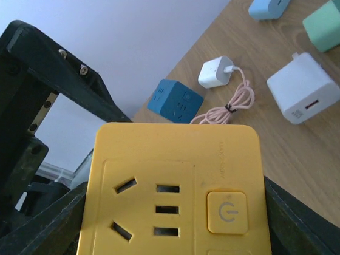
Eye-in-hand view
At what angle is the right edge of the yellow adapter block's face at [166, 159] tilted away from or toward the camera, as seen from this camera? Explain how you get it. Normal (right, down, forward): (-0.04, -0.30, -0.95)
Result: 3 deg toward
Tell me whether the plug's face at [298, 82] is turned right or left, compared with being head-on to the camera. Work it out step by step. Normal (right, down, forward): (-0.77, -0.42, -0.48)
Result: left
